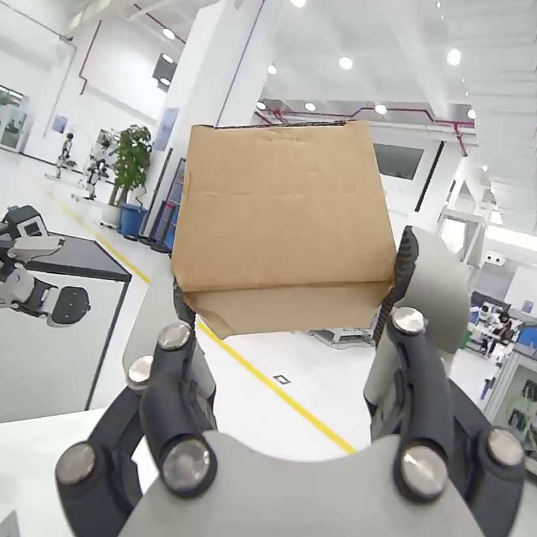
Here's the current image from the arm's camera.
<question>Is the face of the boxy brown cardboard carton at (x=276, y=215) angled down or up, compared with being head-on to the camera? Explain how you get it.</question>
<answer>Normal (right, down, forward): (-0.11, -0.34, -0.93)
Result: up</answer>
